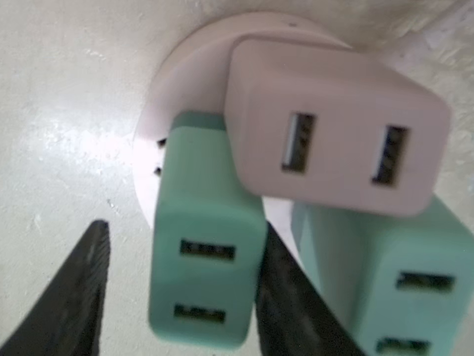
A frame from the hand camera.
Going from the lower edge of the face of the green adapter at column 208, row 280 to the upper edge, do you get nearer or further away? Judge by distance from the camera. nearer
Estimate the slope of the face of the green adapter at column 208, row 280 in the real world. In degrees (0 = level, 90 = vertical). 1 degree
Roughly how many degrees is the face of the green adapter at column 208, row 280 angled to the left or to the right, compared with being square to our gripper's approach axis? 5 degrees to the left
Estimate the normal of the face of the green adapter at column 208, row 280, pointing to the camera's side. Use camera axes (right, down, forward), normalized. (0.07, 0.55, -0.83)
